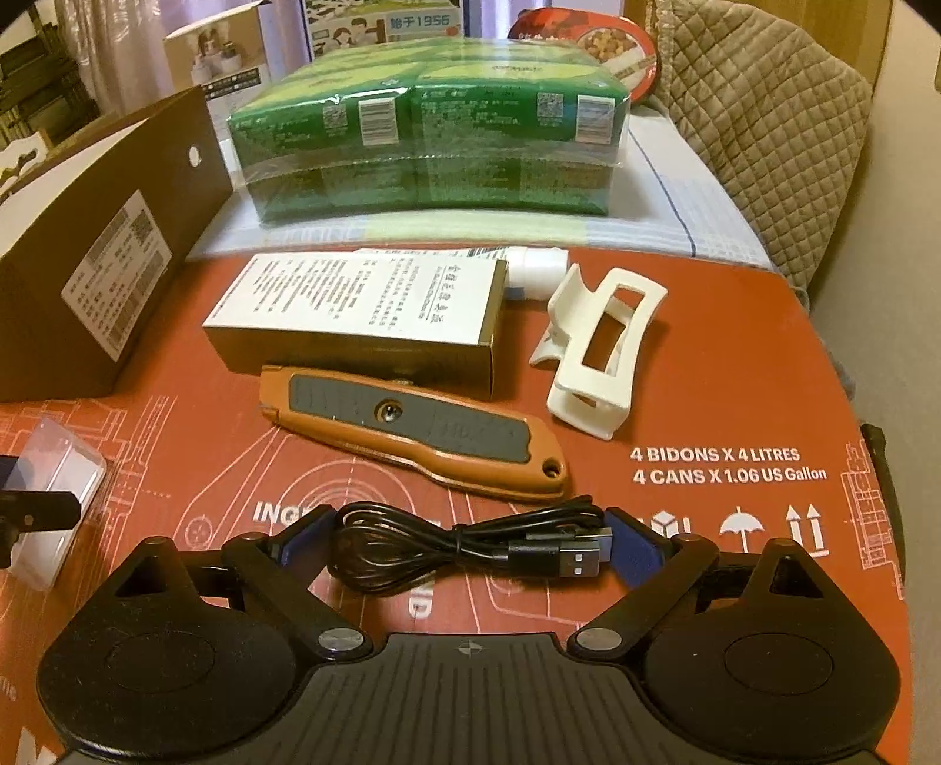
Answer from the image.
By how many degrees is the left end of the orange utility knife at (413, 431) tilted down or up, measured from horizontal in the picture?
17 degrees up.
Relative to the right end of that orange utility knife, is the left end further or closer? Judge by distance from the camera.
Further.
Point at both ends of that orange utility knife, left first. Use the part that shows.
(258, 382) and (570, 476)
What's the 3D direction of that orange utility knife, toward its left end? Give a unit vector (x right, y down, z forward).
x=-0.94, y=-0.24, z=0.25
